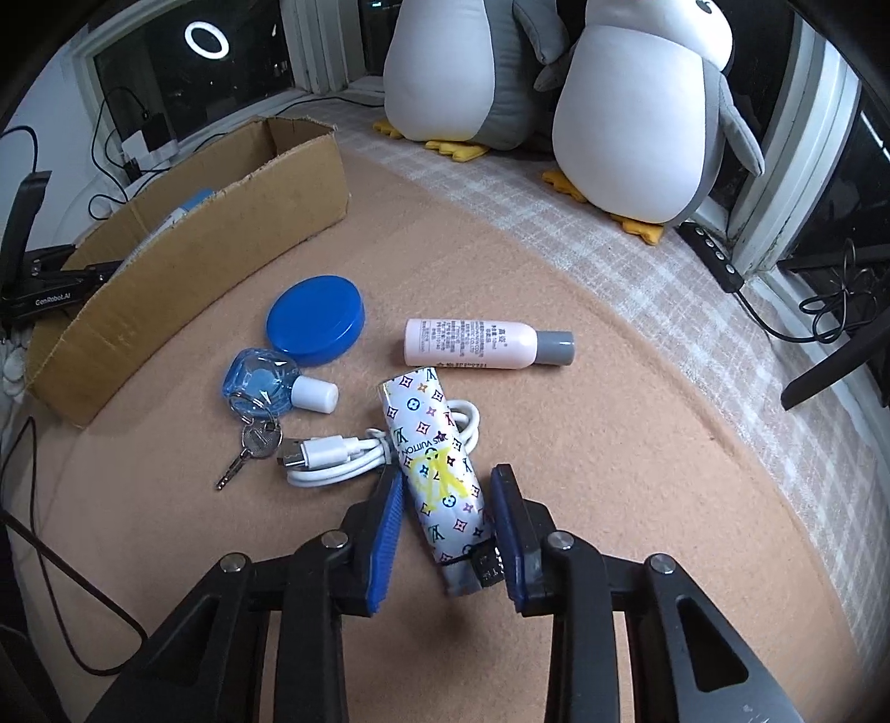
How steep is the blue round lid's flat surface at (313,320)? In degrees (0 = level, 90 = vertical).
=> 3°
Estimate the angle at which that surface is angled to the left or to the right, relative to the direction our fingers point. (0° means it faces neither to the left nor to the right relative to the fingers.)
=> 2° left
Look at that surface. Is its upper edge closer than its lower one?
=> no
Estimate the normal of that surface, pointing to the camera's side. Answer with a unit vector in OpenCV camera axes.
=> (-0.03, -0.49, -0.87)
